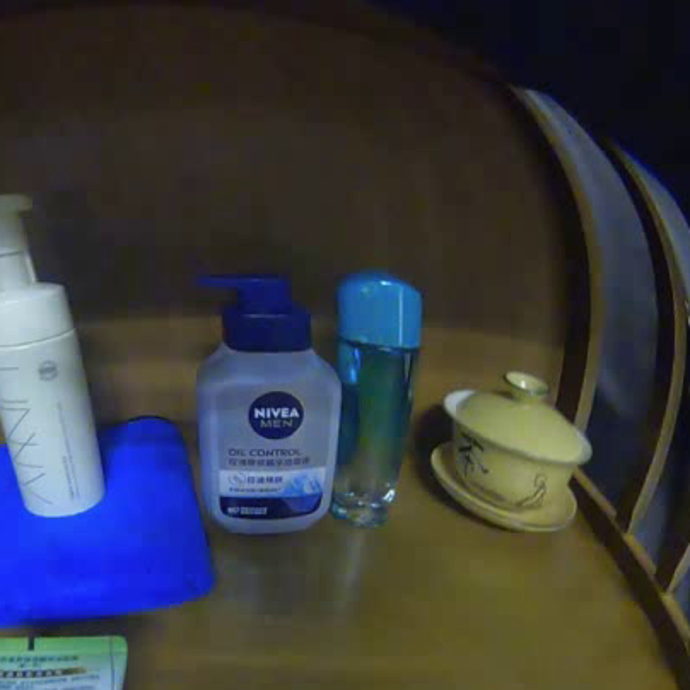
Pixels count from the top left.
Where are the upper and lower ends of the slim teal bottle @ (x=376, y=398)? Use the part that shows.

(x=378, y=271) and (x=356, y=525)

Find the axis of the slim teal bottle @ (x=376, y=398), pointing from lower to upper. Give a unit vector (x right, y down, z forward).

[0.07, -0.95, -0.31]

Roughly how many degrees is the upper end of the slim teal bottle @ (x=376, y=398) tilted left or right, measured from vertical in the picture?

5 degrees right.

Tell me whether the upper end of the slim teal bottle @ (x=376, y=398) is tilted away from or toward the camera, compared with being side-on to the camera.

Toward the camera.

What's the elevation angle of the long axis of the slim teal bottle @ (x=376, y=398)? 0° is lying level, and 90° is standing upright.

90 degrees.

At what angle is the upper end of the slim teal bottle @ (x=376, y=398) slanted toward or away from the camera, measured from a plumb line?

0 degrees.

